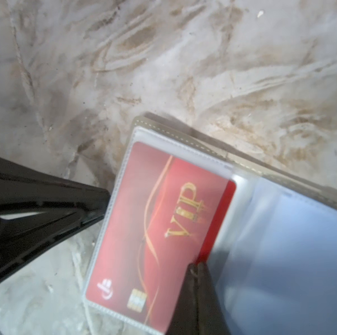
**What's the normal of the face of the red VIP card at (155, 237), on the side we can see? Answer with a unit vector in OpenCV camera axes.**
x=-0.30, y=0.06, z=-0.95

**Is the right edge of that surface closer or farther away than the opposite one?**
closer

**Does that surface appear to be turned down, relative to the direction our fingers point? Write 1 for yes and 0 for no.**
0

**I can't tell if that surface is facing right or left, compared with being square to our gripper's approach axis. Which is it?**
left

